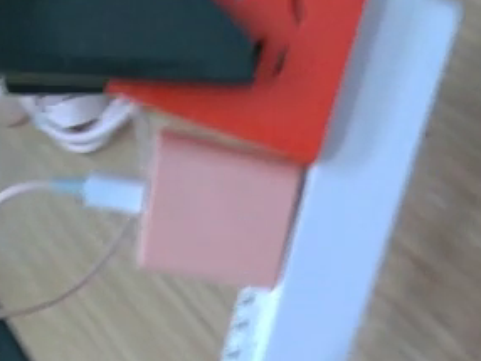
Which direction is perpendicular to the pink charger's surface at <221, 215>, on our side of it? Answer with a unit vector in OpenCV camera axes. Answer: [0.13, 0.15, -0.98]
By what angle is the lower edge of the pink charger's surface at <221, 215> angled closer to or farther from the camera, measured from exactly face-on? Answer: farther by 12 deg
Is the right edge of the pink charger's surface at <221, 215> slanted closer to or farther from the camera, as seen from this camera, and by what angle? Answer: farther by 6 deg
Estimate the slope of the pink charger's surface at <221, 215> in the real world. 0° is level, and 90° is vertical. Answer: 58 deg
